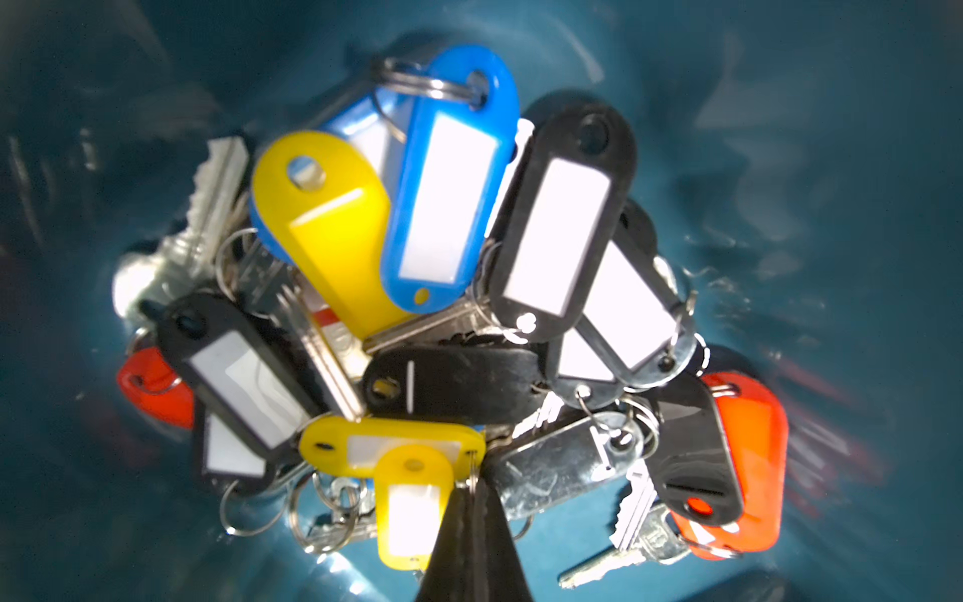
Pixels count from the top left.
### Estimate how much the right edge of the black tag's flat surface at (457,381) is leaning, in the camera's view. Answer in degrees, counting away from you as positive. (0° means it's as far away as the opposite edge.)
6

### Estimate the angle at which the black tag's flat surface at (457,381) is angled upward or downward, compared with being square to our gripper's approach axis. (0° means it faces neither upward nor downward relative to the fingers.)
upward by 8°

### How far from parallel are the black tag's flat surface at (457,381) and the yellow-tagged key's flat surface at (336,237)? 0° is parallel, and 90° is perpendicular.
15°

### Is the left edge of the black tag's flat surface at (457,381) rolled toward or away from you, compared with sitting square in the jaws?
toward me

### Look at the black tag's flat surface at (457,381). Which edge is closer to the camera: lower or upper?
the upper edge

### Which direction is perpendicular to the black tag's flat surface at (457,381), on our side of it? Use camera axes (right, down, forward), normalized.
(0.16, 0.29, -0.94)

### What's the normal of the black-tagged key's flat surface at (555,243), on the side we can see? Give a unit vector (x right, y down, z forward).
(-0.01, 0.27, -0.96)

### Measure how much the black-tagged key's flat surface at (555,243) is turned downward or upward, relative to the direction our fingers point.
upward by 9°

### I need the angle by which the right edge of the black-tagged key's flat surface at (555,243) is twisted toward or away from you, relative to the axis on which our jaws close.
toward me by 1°

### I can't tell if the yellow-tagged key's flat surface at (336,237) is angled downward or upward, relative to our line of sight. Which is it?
downward

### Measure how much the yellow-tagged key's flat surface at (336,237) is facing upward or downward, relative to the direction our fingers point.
downward by 6°

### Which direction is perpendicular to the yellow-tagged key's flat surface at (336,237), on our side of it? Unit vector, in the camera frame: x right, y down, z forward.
(0.28, 0.50, -0.82)

